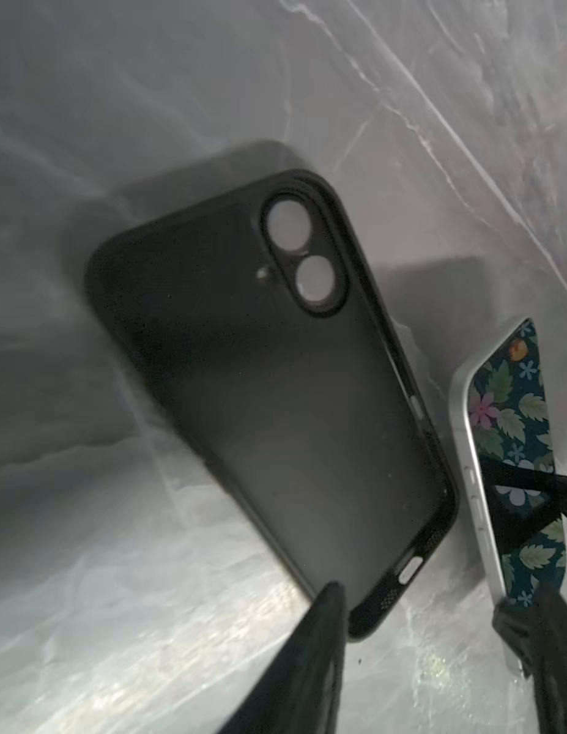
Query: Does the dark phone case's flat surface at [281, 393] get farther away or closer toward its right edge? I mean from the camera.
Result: farther away
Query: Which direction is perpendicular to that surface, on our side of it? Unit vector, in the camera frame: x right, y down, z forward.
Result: [0.42, 0.05, -0.90]
